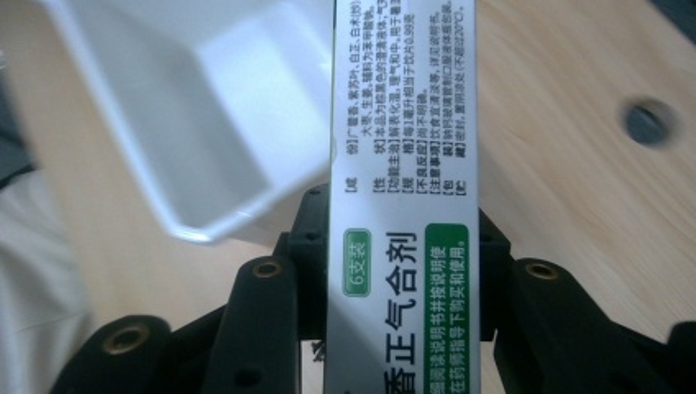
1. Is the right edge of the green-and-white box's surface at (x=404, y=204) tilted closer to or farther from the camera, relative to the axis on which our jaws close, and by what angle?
Closer to the camera by 2 degrees
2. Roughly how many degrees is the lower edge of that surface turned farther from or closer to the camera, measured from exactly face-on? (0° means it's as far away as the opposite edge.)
Closer to the camera by 6 degrees
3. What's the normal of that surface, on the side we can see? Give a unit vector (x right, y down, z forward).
x=-0.03, y=-0.12, z=-0.99
